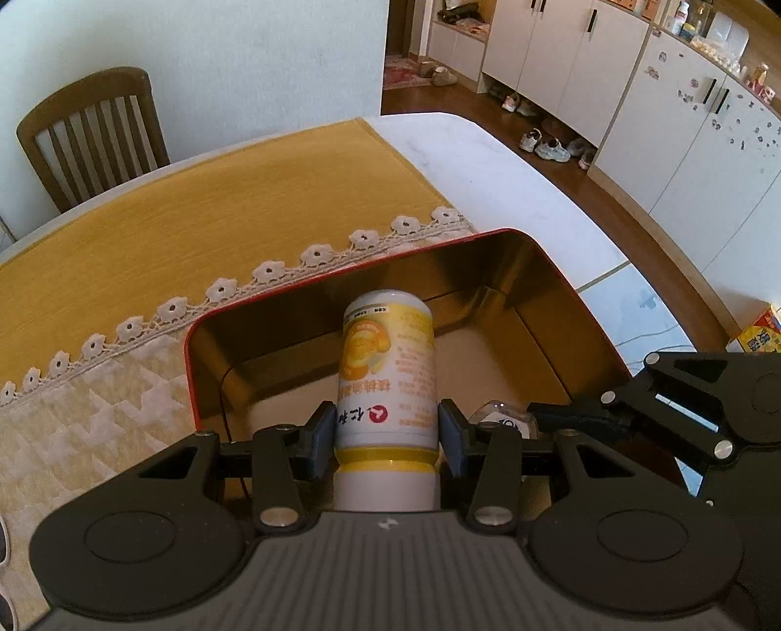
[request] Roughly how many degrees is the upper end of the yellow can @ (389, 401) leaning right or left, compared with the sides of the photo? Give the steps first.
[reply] Ends: upper (387, 290); lower (391, 511)
Result: 1 deg left
